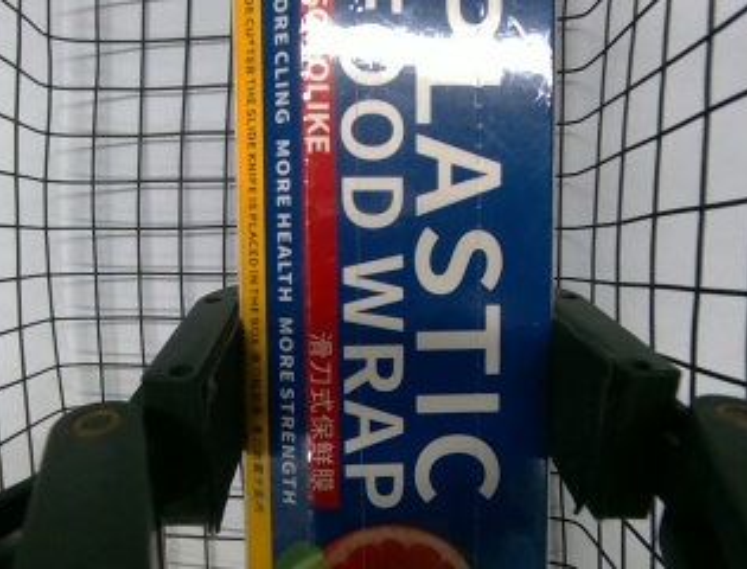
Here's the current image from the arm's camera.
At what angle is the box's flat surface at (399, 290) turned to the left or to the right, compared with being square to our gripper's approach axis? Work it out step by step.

Normal (right, down, forward): [0.03, 0.08, -1.00]
Fingers: [-0.06, -0.29, 0.95]
Result: 2 degrees left

